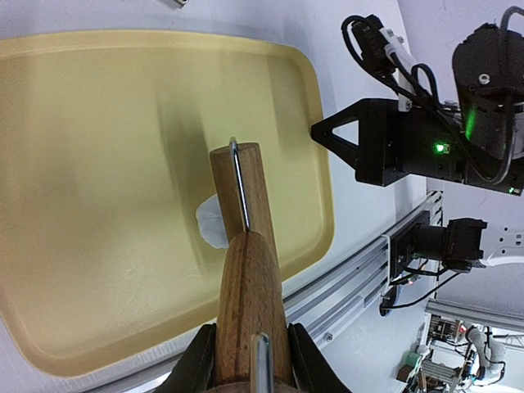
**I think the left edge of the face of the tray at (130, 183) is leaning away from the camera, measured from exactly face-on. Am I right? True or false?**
False

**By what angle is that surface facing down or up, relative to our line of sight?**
0 degrees

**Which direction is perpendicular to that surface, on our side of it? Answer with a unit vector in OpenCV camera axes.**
x=0.64, y=0.04, z=-0.77

